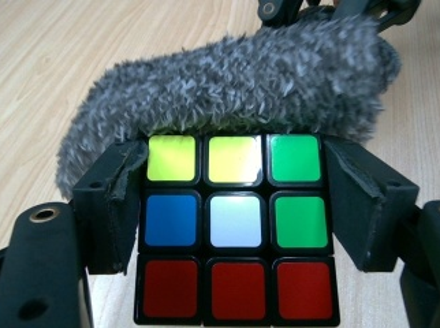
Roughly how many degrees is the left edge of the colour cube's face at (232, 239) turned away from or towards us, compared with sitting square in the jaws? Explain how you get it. Normal (right, down, forward): x=0.00, y=-0.27, z=-0.96
Line between the fingertips: x=1.00, y=0.00, z=0.03
Result: Away by 2 degrees
